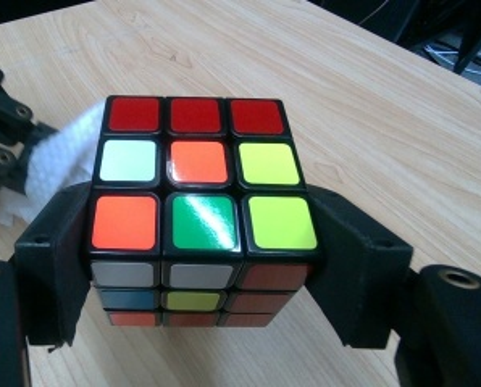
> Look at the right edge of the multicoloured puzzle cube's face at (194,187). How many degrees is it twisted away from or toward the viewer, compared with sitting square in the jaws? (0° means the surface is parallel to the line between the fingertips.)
1° away from the viewer
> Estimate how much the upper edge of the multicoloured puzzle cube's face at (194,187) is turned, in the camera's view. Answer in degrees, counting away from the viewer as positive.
32
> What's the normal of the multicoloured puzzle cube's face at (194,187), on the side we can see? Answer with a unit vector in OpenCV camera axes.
[0.21, -0.52, -0.83]
